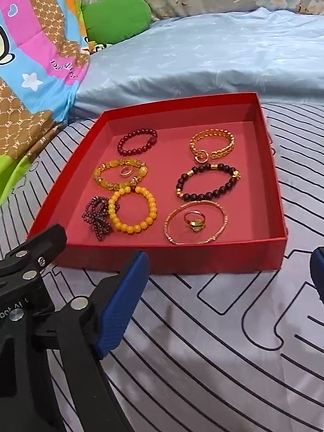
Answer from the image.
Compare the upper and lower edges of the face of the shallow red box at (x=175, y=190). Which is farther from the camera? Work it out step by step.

Normal (right, down, forward): (-0.28, -0.60, -0.75)
Result: Upper

